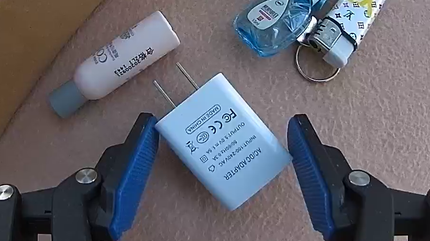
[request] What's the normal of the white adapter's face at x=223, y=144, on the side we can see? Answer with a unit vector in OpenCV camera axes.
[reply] (0.01, 0.03, -1.00)
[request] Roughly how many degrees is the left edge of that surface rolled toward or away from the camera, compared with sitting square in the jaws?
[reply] 2 degrees toward the camera.
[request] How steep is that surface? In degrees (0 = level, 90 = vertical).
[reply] 7 degrees.
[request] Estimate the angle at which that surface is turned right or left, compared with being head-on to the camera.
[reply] 2 degrees right.
